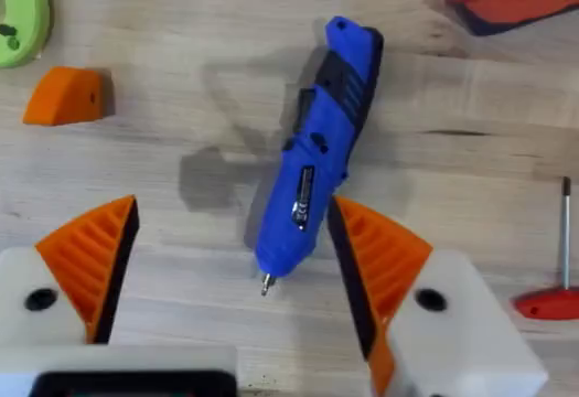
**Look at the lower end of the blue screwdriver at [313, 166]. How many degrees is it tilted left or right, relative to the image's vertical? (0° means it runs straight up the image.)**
21 degrees left

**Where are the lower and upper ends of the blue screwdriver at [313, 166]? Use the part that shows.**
[264, 295] and [368, 24]

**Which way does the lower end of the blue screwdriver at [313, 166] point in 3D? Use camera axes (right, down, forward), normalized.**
x=-0.35, y=0.93, z=0.15

